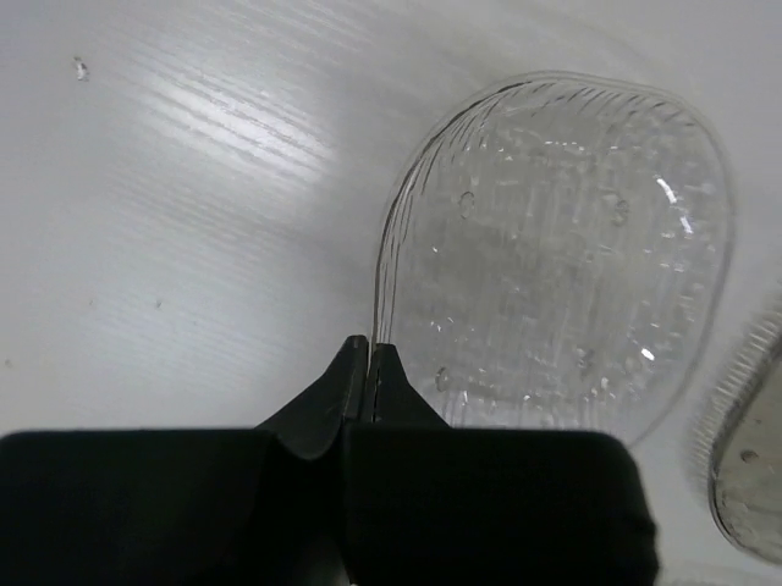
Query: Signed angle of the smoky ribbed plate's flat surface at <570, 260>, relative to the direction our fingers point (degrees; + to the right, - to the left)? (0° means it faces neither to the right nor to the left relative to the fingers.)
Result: 5
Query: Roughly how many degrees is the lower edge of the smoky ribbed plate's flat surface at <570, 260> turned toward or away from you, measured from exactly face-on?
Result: 15° away from me
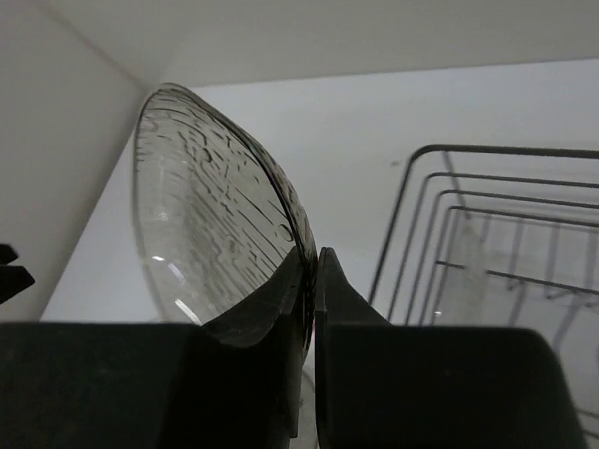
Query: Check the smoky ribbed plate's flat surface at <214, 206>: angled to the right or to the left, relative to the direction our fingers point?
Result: to the left
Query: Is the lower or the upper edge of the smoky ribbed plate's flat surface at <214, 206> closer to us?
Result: the upper edge
